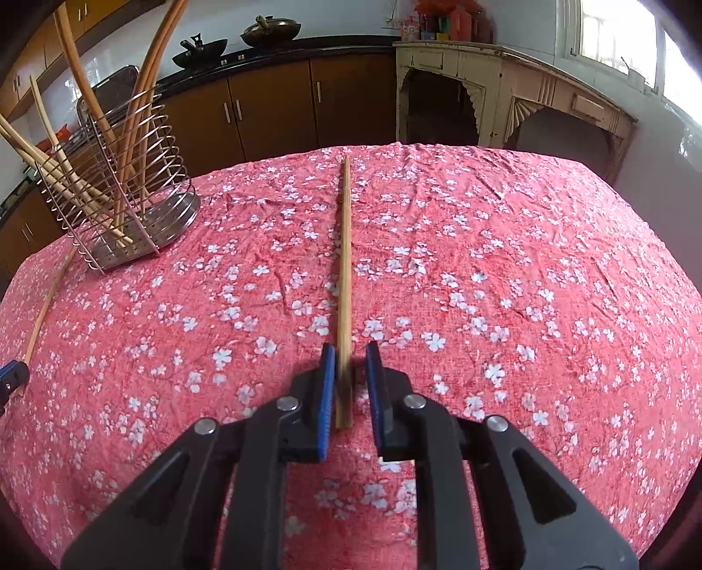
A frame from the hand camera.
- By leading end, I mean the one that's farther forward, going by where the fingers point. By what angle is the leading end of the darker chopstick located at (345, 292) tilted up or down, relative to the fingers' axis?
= up by 35 deg
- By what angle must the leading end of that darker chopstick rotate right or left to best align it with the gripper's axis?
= turn it right by 1 deg
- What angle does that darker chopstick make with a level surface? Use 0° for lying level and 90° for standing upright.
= 0 deg
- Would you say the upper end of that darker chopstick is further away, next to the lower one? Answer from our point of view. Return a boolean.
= true
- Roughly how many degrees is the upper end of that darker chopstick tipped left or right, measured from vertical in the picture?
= 0 deg
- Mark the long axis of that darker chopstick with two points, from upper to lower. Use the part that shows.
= (346, 155) and (344, 428)
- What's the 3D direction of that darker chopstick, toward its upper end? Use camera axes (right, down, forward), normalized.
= x=-0.01, y=-0.76, z=0.65
